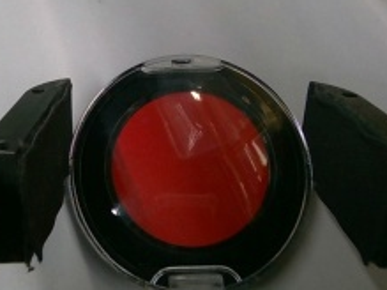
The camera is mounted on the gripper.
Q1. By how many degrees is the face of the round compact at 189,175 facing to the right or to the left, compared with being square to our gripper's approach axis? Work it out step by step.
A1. Normal (right, down, forward): [0.03, -0.19, -0.98]
Fingers: [-0.11, -0.47, 0.88]
Result: 7 degrees left.

